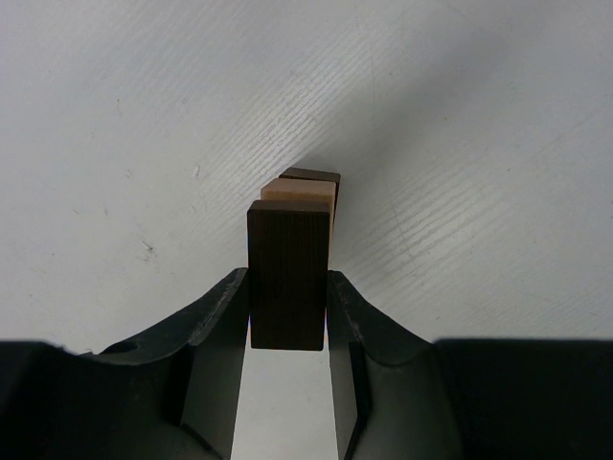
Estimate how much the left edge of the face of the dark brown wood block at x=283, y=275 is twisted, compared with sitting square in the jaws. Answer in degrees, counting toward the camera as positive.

-1

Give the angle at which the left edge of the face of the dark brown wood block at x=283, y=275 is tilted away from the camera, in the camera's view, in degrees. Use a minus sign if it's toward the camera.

5

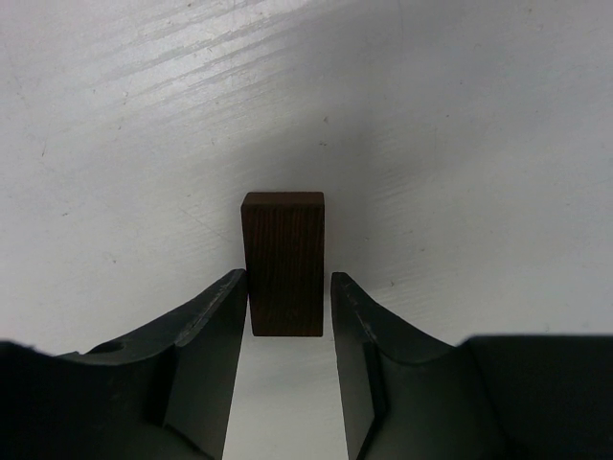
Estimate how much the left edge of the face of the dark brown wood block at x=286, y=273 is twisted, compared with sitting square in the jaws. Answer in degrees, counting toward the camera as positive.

-3

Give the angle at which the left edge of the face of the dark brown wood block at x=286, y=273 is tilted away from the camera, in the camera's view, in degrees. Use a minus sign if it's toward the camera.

7

